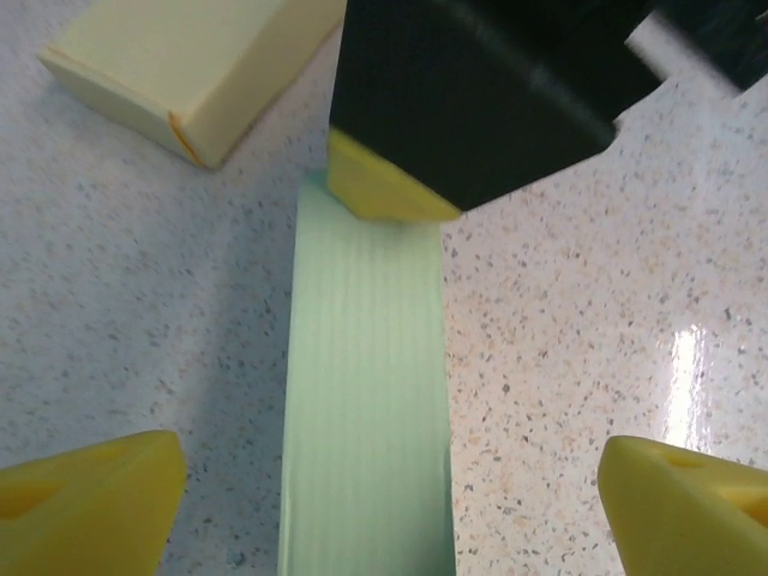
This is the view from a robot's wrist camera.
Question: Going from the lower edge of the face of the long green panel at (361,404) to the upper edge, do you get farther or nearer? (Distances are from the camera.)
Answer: farther

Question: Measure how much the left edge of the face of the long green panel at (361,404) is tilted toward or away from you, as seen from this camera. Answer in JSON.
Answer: {"direction": "away", "degrees": 2}

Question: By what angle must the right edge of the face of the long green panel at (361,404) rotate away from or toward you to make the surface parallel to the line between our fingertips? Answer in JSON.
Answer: {"turn": "toward", "degrees": 1}

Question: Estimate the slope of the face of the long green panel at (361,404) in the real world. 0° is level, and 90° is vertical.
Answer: 5°

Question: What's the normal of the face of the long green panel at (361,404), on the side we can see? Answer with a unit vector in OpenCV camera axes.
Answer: [0.00, -0.39, -0.92]

